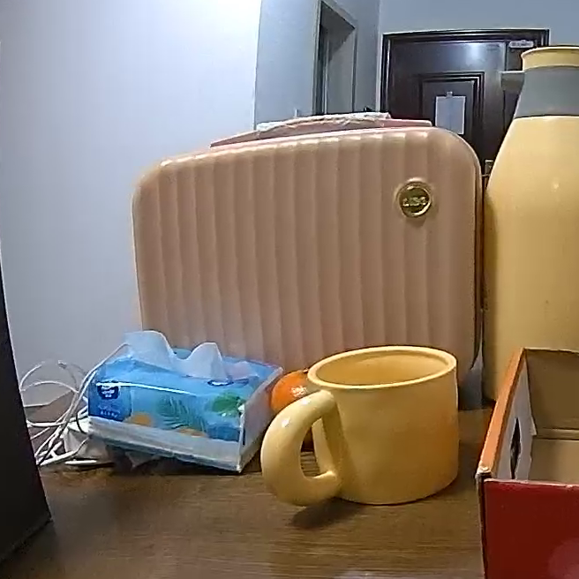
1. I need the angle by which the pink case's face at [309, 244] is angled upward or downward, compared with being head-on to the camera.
5 degrees down.
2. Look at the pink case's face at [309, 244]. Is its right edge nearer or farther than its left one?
Nearer.
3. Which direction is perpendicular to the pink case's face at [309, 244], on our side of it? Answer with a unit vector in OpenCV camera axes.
[-0.29, 0.15, -0.95]
